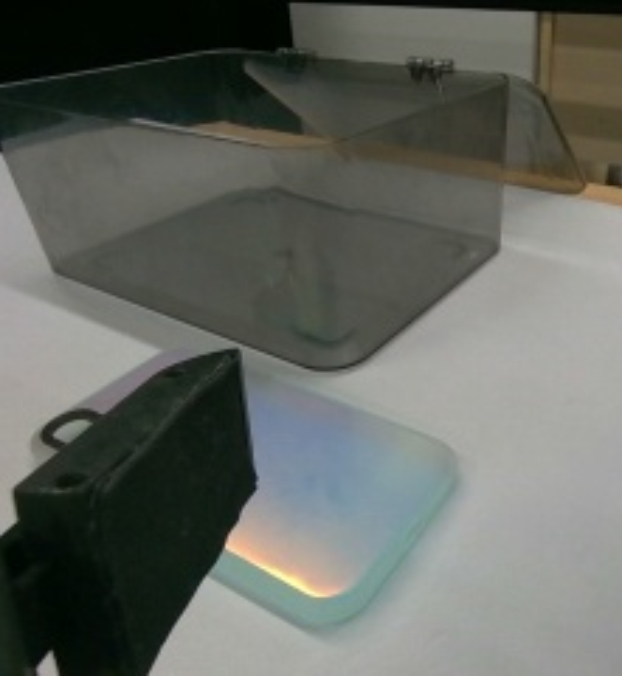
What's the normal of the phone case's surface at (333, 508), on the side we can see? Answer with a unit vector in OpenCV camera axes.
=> x=-0.13, y=-0.84, z=-0.52
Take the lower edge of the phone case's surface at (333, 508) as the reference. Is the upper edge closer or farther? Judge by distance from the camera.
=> farther
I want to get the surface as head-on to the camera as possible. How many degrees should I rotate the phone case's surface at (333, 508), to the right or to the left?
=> turn it right by 10 degrees
